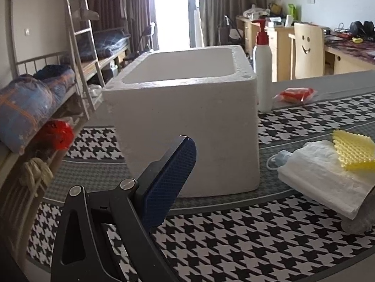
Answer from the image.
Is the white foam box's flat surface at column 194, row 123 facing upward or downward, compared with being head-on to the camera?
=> down
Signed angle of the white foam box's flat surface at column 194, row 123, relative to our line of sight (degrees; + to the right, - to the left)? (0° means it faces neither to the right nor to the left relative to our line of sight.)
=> -5
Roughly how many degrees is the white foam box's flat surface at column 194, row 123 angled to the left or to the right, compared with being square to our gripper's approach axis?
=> 17 deg right
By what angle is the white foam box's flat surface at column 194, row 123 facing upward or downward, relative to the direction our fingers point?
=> 4 deg down
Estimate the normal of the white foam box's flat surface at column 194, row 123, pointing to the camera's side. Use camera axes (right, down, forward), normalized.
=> (-0.09, 0.58, -0.81)
